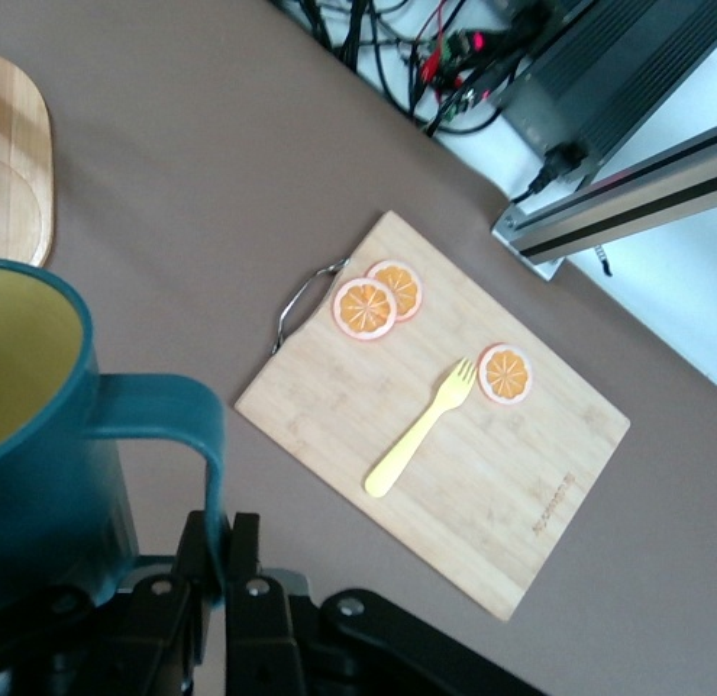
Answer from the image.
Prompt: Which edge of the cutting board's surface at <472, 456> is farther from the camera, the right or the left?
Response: the right edge

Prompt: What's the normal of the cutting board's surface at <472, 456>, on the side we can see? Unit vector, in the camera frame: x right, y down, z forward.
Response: x=0.35, y=-0.07, z=-0.93

